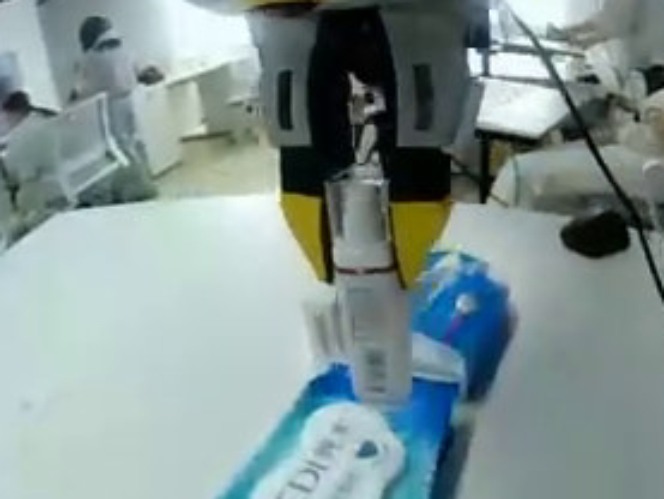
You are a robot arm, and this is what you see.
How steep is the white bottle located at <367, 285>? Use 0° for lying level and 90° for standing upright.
79 degrees

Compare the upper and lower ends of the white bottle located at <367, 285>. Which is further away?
the lower end

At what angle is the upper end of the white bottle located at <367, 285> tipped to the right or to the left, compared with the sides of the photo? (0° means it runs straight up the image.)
9 degrees to the left

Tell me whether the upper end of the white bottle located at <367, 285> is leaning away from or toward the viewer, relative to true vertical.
away from the viewer

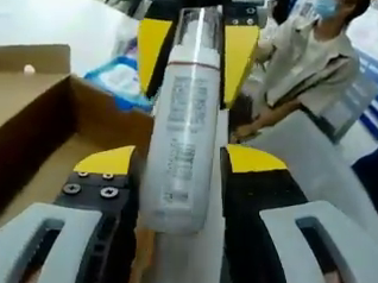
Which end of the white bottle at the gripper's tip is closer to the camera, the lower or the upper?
the lower end

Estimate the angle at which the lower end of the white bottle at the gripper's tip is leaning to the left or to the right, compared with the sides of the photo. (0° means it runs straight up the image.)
8 degrees to the left

